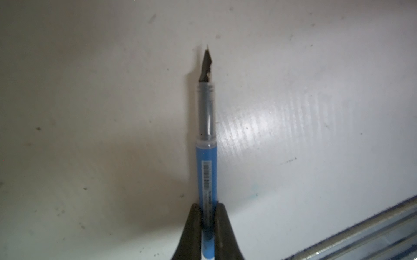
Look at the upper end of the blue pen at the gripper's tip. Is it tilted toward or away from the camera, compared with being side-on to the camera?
toward

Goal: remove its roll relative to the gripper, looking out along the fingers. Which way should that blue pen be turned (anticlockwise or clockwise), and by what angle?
turn it 1 degree clockwise

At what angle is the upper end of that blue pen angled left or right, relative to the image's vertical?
1 degree left

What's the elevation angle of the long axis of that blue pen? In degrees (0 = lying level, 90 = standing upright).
7 degrees

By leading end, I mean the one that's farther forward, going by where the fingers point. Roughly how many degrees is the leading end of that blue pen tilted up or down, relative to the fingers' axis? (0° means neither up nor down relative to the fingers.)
74 degrees up

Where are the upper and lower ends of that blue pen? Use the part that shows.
column 204, row 46 and column 208, row 258

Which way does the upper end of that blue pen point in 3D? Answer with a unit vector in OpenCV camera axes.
(-0.02, -0.98, -0.18)

